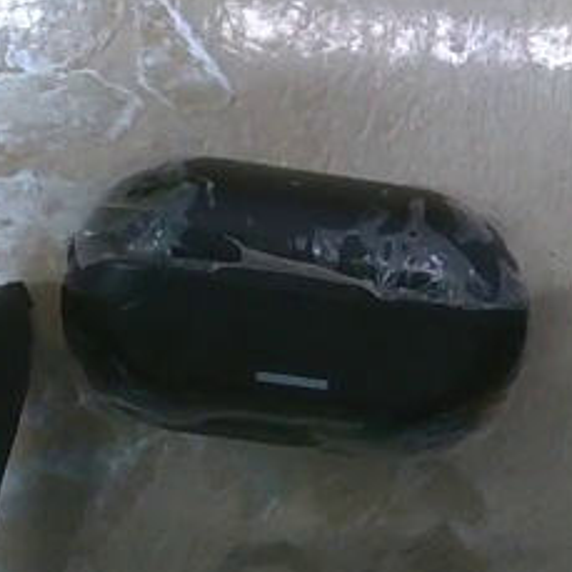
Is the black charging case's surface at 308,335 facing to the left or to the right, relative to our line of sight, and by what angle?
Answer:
1° to the right.
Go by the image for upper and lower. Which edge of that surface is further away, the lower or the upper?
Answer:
The lower edge.
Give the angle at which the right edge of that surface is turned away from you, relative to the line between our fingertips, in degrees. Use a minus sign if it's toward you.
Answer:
3
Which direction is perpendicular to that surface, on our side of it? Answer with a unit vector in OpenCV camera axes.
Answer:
[-0.01, 0.27, -0.96]
